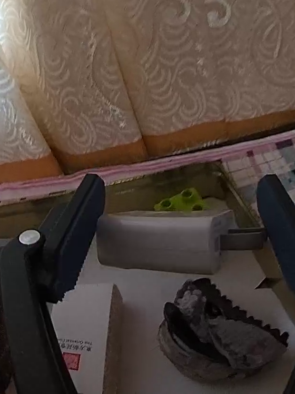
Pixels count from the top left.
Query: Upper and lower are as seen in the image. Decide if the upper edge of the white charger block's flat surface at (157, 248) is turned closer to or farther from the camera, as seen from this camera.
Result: closer to the camera
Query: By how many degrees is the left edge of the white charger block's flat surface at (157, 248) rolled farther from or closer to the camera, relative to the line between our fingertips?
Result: farther from the camera by 14 degrees
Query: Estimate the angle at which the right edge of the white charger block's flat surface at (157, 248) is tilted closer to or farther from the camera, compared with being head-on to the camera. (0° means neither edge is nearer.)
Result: closer to the camera by 19 degrees
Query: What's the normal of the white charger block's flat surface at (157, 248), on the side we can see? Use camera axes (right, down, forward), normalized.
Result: x=-0.34, y=0.22, z=-0.91
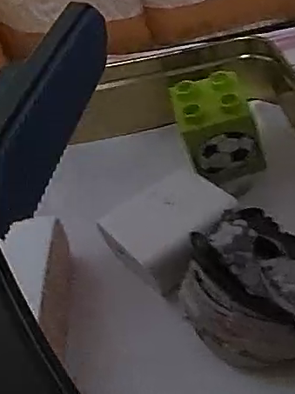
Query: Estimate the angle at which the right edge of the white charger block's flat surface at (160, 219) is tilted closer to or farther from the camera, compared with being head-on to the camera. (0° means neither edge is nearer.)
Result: closer to the camera by 17 degrees
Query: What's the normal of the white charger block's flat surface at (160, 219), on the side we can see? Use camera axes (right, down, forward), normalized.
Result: x=-0.24, y=-0.66, z=-0.71
